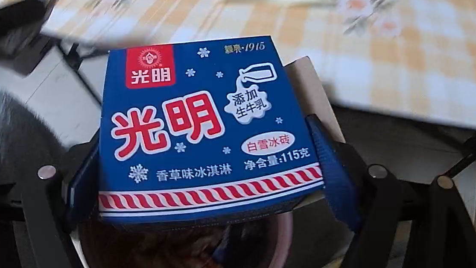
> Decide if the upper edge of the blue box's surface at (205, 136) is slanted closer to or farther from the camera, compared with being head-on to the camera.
farther from the camera
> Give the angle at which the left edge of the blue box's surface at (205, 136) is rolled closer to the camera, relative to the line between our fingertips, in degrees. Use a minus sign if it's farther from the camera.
3
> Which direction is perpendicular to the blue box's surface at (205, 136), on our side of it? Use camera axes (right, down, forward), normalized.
x=0.13, y=-0.44, z=-0.89
